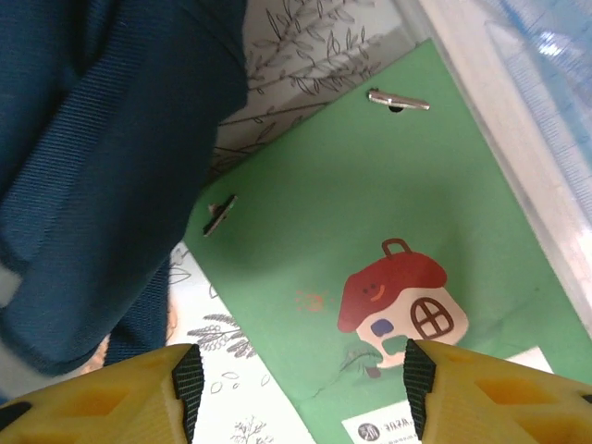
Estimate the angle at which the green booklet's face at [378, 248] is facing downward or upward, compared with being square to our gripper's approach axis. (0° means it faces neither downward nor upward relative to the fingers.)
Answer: 15 degrees upward.
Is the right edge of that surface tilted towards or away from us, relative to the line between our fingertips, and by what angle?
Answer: 10 degrees towards us.
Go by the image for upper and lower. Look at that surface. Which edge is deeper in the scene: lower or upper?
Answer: The lower edge.
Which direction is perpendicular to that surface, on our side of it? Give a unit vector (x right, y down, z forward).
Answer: x=-0.18, y=0.18, z=-0.97
